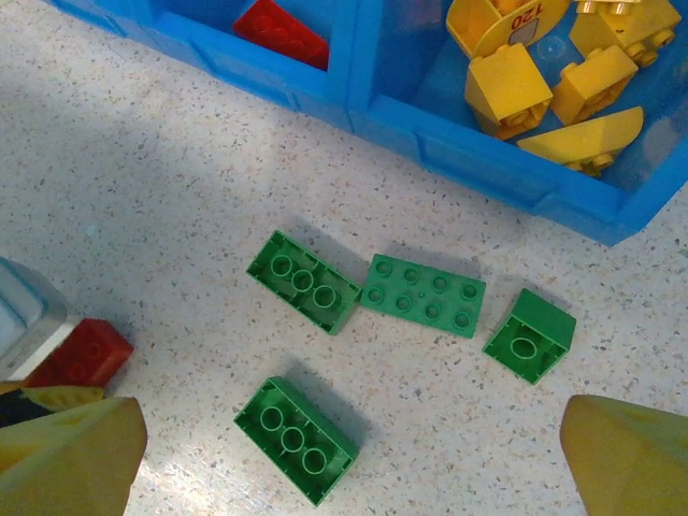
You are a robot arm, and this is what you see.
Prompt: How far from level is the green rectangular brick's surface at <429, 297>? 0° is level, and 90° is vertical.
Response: 1 deg

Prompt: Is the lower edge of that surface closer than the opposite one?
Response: Yes

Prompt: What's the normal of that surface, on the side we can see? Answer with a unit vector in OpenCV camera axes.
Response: x=-0.19, y=-0.23, z=-0.95

